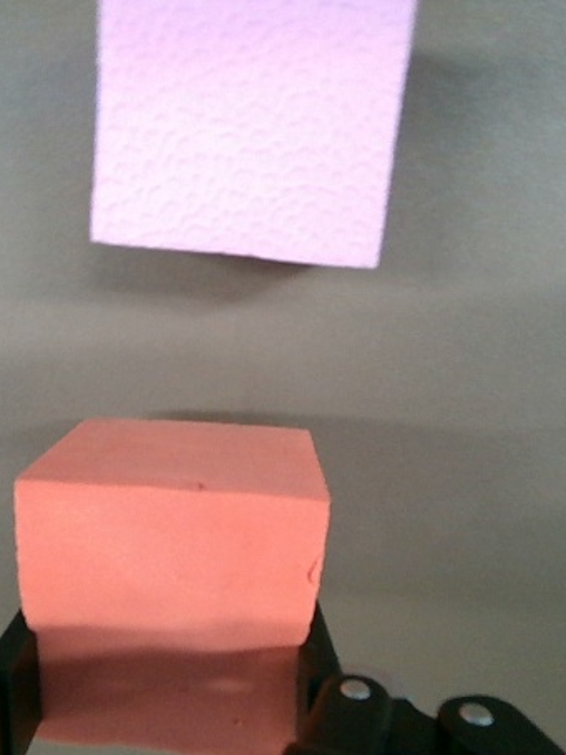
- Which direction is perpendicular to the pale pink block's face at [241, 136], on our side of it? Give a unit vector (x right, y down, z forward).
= (0.05, 0.22, -0.97)
